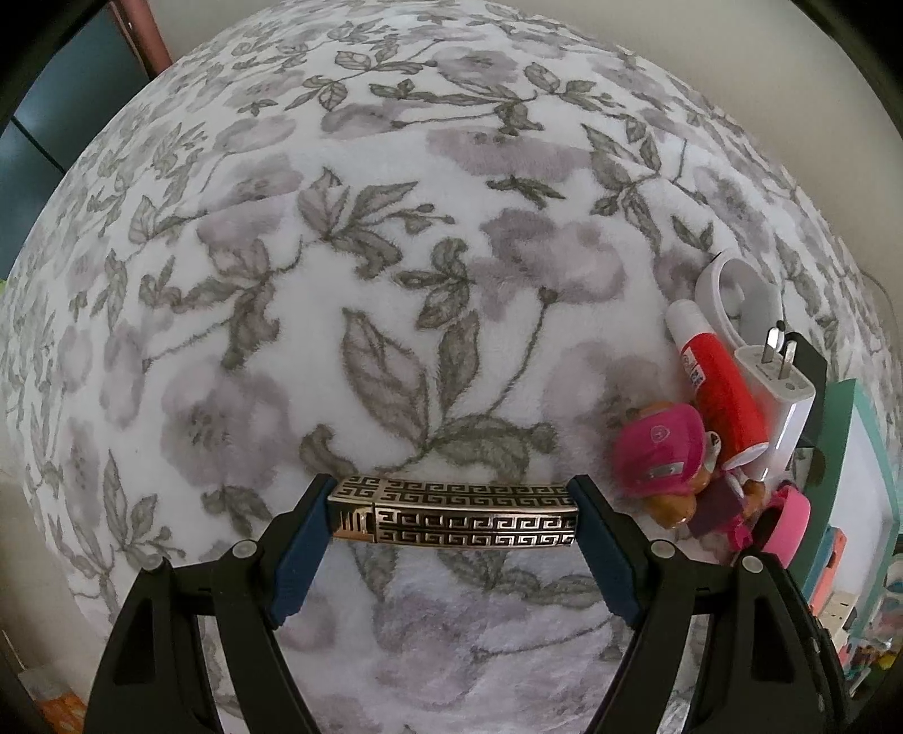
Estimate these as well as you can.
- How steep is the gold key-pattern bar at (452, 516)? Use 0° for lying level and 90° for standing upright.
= 1 degree
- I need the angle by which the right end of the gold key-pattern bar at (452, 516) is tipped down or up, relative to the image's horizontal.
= Down by 3 degrees
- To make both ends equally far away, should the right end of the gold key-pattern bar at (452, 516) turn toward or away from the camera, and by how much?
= Turn it toward the camera by 1 degree
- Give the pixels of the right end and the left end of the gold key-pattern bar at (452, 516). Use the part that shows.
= (578, 516) and (327, 504)
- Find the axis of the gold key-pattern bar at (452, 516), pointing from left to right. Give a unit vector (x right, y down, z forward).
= [1.00, 0.05, 0.00]
